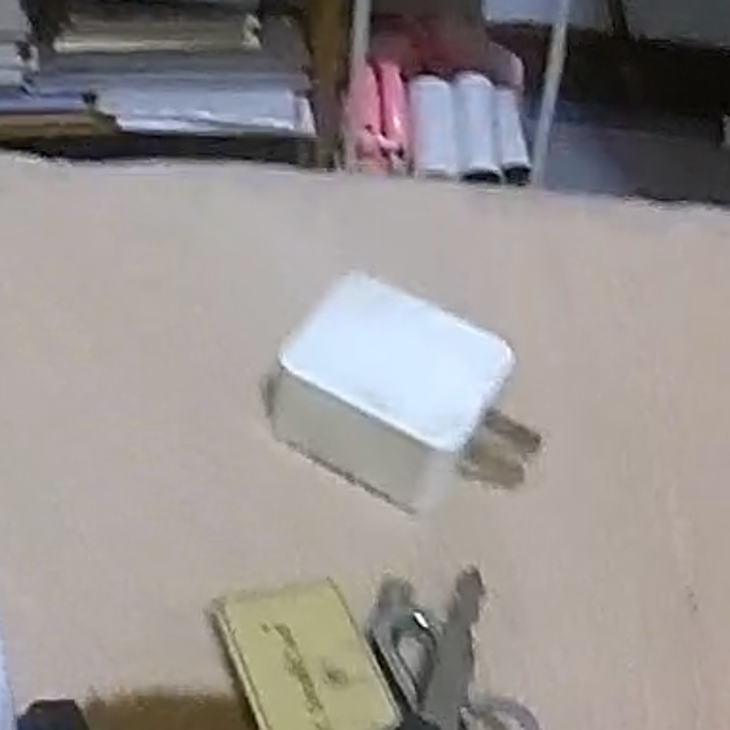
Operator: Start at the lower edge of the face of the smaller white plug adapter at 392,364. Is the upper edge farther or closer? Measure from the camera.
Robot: farther
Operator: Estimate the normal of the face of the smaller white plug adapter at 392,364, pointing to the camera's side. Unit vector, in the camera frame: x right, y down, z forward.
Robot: x=0.17, y=-0.71, z=-0.69
